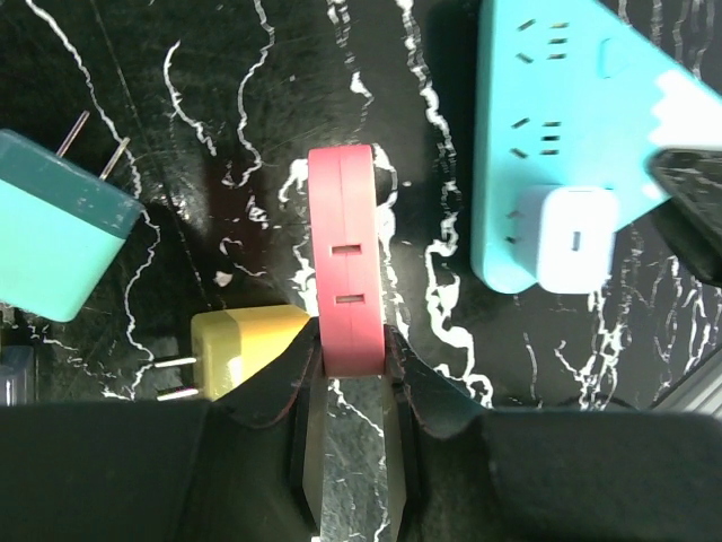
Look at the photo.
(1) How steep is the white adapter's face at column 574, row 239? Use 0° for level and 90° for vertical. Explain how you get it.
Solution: Normal (right, down, forward): [-0.14, 0.22, -0.96]
Up: [0.50, 0.18, -0.85]
Result: 38 degrees
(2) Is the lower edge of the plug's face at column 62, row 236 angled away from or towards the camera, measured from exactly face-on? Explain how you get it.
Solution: Normal (right, down, forward): [0.49, 0.23, -0.84]
Result: away
